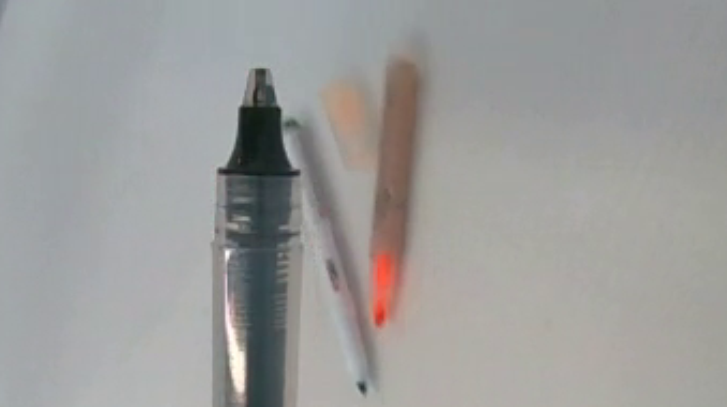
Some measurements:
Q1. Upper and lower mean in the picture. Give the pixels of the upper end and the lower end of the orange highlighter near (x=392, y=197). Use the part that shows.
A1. (x=404, y=56) and (x=381, y=326)

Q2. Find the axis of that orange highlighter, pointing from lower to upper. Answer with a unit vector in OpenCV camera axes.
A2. (0.07, -0.89, 0.44)

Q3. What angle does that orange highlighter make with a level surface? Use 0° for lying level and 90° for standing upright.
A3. 1°

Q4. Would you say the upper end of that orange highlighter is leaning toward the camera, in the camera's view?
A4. No

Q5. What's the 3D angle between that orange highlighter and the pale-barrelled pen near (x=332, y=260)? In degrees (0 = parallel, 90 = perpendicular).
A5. 23°

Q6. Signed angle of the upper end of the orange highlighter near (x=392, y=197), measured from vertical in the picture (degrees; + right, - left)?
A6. 5

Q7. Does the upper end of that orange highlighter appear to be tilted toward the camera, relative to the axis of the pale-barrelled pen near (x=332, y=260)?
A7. Yes

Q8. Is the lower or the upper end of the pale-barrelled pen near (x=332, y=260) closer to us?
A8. The lower end

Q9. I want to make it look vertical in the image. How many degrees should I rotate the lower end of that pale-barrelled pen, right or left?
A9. Turn it 14° left

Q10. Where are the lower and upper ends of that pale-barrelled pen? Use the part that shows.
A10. (x=365, y=395) and (x=297, y=117)

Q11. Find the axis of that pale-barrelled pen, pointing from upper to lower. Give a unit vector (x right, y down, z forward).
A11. (0.21, 0.72, -0.66)

